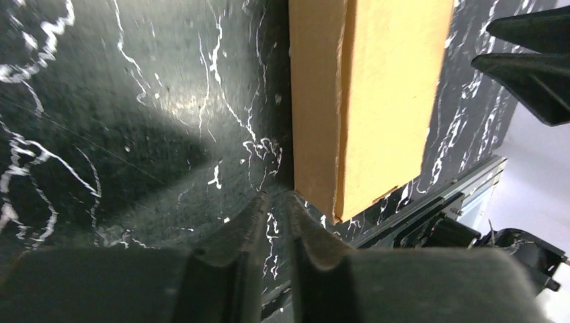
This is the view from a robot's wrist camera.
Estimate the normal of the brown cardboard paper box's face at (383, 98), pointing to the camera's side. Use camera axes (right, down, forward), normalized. (0.61, 0.35, -0.71)
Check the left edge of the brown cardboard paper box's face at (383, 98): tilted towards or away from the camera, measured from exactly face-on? towards the camera
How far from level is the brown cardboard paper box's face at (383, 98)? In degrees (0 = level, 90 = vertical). 1 degree
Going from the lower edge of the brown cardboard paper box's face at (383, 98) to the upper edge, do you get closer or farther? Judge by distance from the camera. closer
